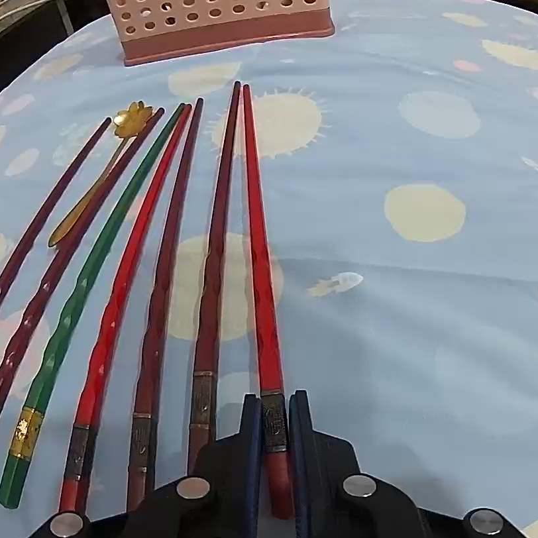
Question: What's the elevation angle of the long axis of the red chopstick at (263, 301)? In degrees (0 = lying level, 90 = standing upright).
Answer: 2°

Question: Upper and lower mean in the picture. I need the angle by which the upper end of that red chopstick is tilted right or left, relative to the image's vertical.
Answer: 5° left

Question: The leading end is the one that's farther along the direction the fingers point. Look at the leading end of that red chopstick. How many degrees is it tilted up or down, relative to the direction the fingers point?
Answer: 41° up

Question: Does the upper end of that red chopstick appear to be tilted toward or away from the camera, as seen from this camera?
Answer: away

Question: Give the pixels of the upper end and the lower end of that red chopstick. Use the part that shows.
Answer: (246, 84) and (283, 518)

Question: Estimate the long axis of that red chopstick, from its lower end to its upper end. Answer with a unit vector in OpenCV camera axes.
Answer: (-0.08, -0.77, 0.64)

